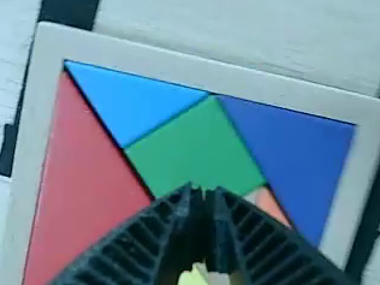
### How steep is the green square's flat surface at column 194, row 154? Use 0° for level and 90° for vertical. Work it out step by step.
Normal (right, down, forward): x=-0.13, y=0.18, z=-0.98
Up: x=-0.11, y=0.22, z=-0.97
Result: 3°

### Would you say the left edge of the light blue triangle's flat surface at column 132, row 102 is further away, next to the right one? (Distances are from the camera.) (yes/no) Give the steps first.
Normal (right, down, forward): x=-0.16, y=0.18, z=-0.97
Result: Yes

